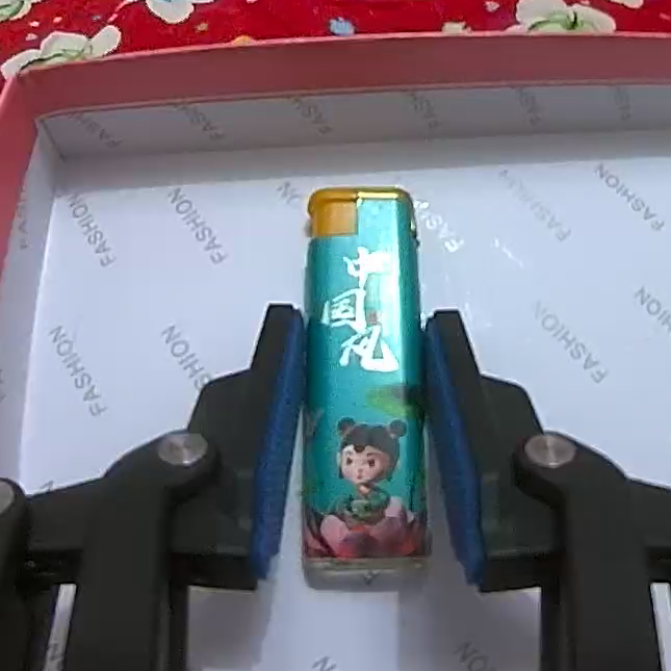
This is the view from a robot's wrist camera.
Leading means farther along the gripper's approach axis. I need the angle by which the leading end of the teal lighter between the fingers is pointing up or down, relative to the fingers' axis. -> 41 deg up.
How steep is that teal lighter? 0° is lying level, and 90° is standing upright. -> 6 deg.
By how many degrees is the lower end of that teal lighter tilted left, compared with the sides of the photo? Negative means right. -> 1
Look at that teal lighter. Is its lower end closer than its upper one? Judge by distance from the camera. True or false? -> True.
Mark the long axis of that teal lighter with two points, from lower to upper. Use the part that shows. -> x=358, y=570 and x=365, y=187
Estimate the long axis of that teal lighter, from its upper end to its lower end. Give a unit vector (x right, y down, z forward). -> [-0.03, 0.95, -0.31]
